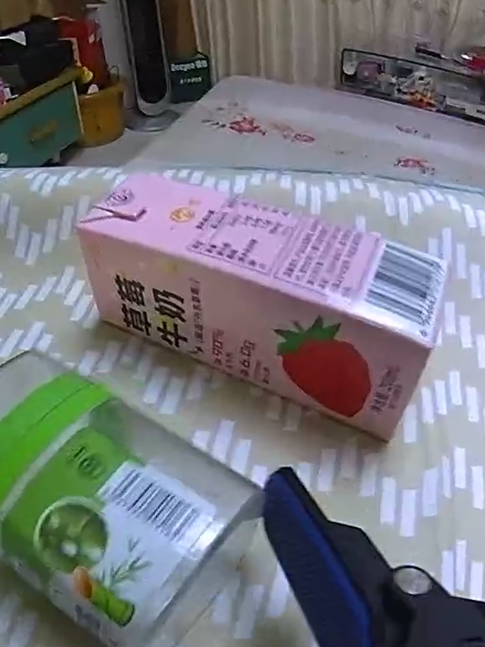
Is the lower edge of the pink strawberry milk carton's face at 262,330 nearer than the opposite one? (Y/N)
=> N
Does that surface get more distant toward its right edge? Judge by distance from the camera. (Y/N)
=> N
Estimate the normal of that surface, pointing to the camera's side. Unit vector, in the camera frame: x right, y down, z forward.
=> [-0.44, 0.62, -0.65]
